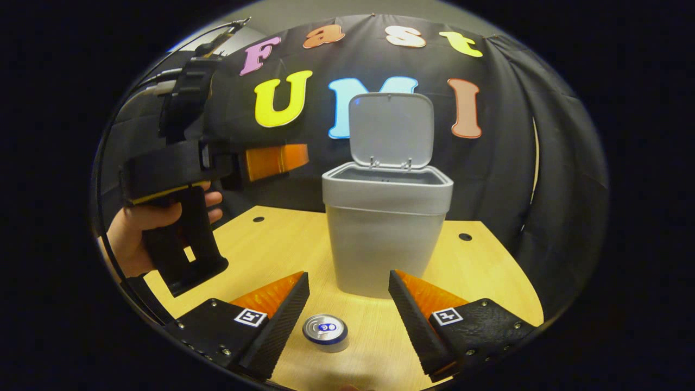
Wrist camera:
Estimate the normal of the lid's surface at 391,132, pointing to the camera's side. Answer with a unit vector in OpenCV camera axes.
[-0.29, 0.42, -0.86]
